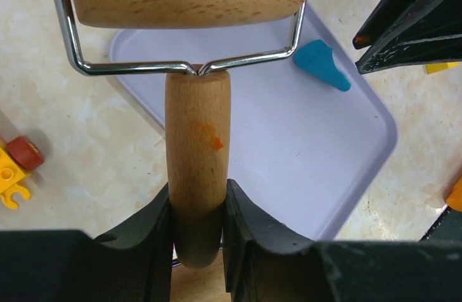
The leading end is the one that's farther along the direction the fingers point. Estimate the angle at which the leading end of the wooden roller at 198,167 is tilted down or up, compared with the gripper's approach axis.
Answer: 64° up
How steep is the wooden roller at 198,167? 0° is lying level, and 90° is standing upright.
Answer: 26°
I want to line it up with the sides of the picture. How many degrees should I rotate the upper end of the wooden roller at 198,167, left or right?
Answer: 0°
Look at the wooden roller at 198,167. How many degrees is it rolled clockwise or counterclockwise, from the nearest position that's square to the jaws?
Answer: 0°
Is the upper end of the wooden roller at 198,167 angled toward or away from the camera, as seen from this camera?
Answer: toward
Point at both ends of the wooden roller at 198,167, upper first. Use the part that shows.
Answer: 198,70 and 197,267
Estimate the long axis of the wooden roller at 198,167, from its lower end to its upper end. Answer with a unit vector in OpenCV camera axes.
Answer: x=0.05, y=-0.91, z=-0.40
